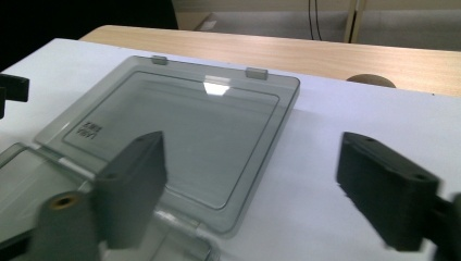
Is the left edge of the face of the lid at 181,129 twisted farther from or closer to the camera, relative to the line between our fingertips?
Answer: Farther from the camera
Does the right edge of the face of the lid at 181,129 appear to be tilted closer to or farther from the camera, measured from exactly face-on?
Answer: Closer to the camera
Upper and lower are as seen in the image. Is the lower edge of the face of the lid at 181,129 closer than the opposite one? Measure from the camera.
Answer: Yes
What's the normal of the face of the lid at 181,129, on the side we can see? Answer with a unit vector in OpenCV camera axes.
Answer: [-0.19, -0.65, -0.74]
